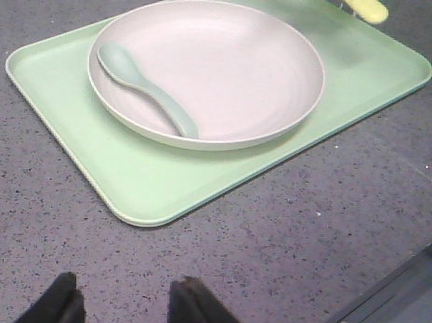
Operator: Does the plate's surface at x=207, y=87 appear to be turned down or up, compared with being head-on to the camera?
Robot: up
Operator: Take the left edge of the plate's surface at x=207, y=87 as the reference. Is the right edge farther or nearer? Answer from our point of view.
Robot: farther
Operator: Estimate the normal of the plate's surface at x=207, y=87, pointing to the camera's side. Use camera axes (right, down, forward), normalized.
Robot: (0.15, -0.69, -0.71)
